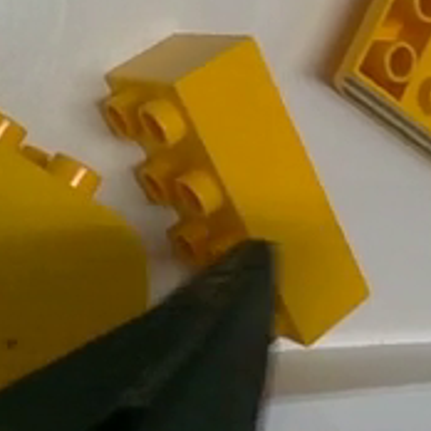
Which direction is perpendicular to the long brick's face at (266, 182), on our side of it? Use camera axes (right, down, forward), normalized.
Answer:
(0.48, 0.16, -0.86)
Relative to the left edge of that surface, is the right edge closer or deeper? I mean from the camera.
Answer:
deeper
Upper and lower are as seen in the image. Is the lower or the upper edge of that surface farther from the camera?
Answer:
the lower edge
